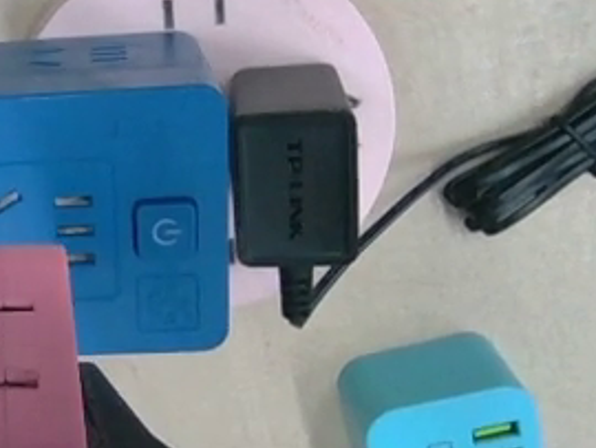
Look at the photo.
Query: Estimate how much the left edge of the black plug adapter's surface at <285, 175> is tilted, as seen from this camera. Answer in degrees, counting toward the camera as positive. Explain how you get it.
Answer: Normal (right, down, forward): [0.09, 0.34, -0.94]
Result: 5
